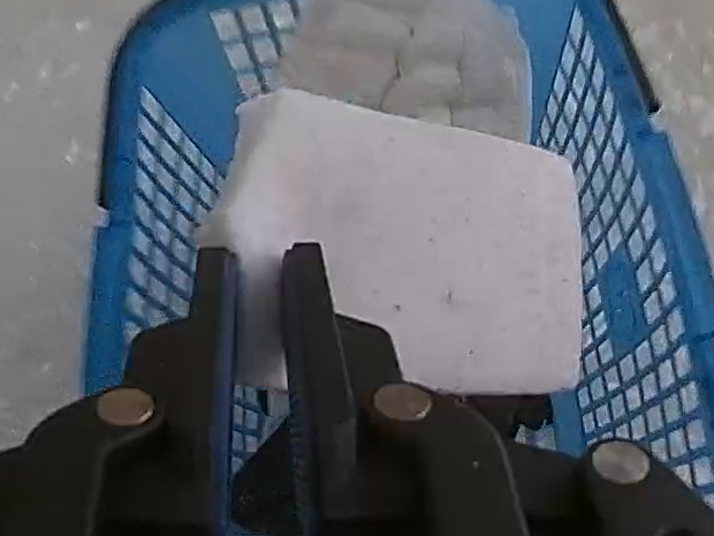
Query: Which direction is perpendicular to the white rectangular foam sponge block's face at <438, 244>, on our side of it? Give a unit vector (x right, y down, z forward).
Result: [0.32, -0.23, -0.92]
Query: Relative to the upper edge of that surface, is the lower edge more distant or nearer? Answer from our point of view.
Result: Nearer
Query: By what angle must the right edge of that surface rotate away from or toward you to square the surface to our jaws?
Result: Turn it toward me by 11 degrees
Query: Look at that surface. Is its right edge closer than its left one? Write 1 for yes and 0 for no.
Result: 0
